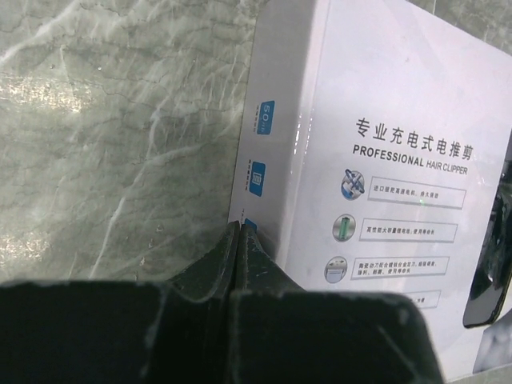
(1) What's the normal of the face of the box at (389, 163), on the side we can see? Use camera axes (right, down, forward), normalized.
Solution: (0.40, 0.16, -0.90)
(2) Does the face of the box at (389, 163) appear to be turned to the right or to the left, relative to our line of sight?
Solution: to the right
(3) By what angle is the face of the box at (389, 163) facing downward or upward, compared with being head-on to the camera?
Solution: 8 degrees downward
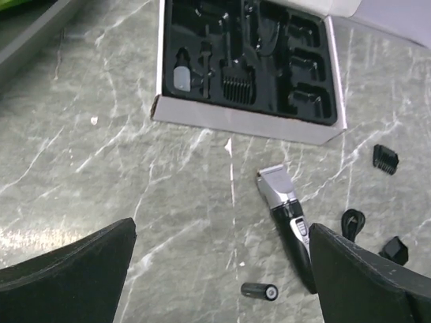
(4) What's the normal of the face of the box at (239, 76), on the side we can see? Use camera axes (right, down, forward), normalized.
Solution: (0.35, -0.35, -0.87)
